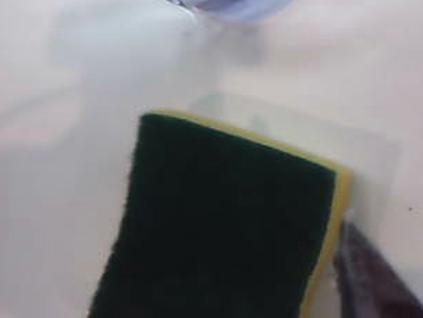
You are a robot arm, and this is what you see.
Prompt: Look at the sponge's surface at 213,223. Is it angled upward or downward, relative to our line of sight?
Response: Downward

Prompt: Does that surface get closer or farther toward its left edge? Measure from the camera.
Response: Farther

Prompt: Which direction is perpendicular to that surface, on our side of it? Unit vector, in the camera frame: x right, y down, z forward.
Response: [-0.35, 0.08, -0.93]

